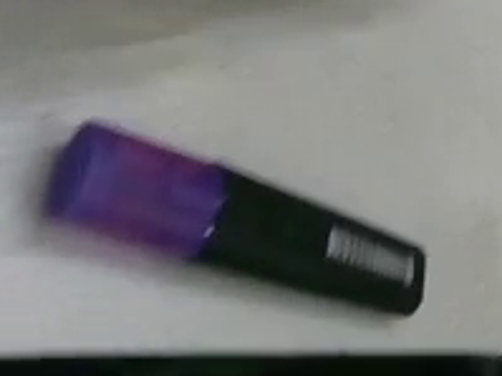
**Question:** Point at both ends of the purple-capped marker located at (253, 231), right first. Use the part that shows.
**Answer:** (425, 290) and (56, 163)

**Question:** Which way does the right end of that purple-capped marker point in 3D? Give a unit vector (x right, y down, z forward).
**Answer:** x=0.79, y=0.36, z=0.51

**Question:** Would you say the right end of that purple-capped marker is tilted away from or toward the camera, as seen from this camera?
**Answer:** away from the camera

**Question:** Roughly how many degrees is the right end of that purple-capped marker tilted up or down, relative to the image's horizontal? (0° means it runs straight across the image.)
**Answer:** 19° down

